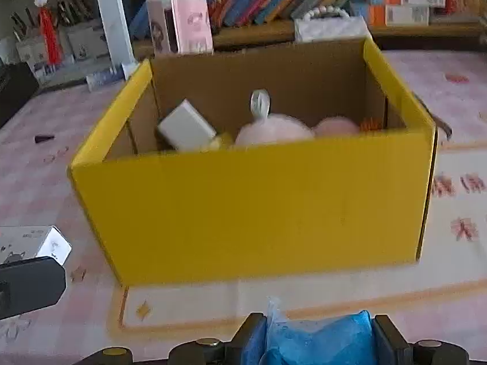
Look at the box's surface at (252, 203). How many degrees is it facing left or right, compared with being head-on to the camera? left by 1 degree
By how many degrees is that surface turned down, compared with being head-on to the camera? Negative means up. 38
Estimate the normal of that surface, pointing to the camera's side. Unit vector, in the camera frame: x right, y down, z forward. (-0.04, 0.58, -0.81)
